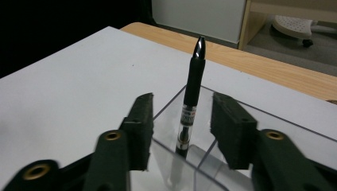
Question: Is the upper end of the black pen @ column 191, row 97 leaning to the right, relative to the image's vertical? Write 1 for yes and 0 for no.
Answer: 1

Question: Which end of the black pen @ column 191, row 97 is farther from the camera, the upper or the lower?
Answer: Lower

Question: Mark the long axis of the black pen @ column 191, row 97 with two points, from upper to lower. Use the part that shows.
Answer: column 202, row 36 and column 180, row 156

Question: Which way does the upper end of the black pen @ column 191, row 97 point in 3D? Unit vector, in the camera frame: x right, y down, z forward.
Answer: (0.12, -0.91, -0.39)

